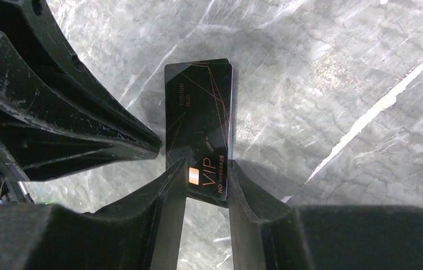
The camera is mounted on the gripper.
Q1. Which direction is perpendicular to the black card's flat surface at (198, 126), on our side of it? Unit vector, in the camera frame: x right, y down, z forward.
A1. x=-0.58, y=0.13, z=-0.81

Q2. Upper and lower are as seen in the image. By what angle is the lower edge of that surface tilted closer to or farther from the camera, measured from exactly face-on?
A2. 7° farther.

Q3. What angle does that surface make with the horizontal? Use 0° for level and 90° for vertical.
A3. 1°.

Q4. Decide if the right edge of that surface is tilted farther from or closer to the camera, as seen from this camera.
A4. Closer.

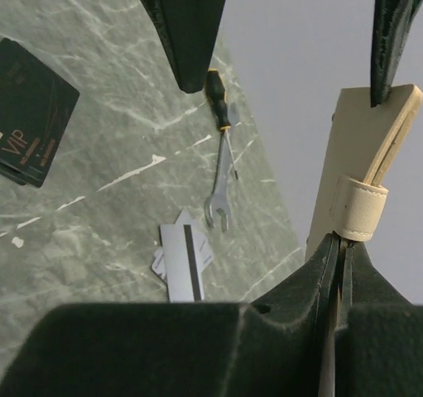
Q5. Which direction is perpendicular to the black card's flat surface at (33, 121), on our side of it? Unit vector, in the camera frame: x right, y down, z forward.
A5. x=0.84, y=-0.21, z=-0.51

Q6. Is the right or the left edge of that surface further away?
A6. Right.

